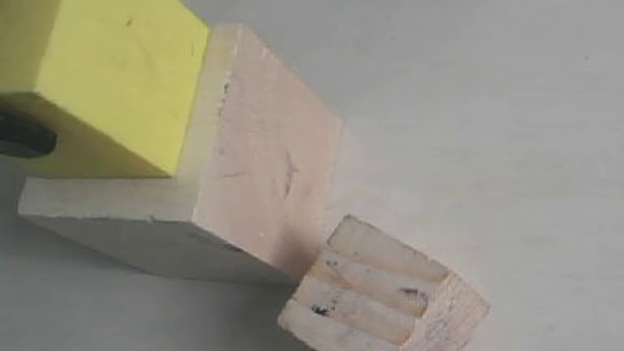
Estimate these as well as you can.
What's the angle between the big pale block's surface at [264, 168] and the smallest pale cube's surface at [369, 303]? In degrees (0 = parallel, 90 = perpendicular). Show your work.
Normal (right, down, forward): [0.85, 0.01, -0.52]
Other normal: [-0.50, -0.39, -0.78]
Result: 89 deg
